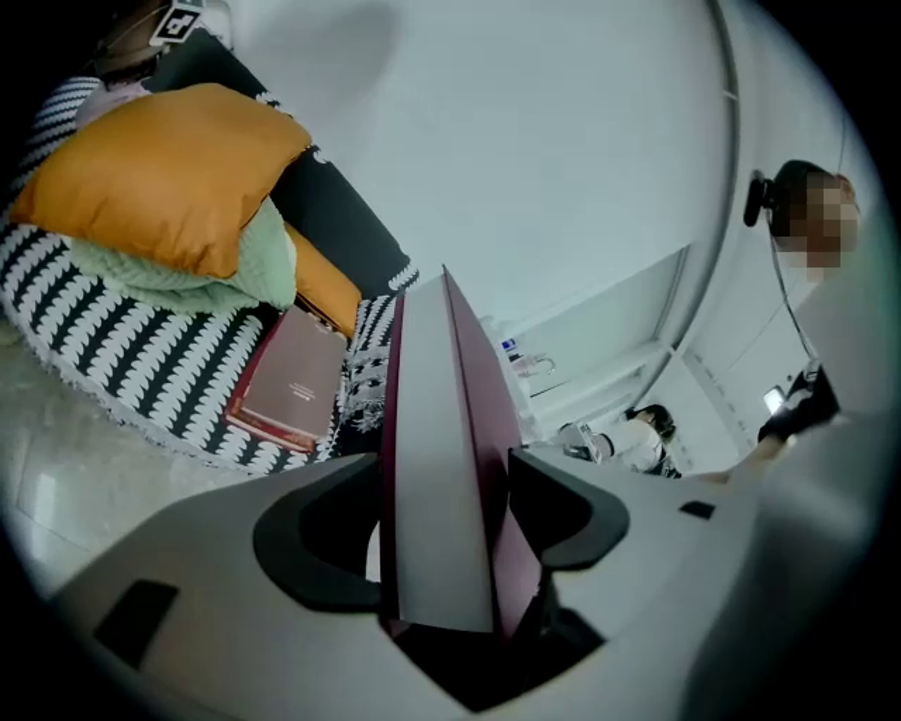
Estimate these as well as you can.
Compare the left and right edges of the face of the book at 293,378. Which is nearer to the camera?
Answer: The left edge
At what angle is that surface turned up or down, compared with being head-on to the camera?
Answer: Up by 20 degrees
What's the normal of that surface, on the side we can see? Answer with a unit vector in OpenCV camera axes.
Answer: [0.86, -0.37, -0.35]
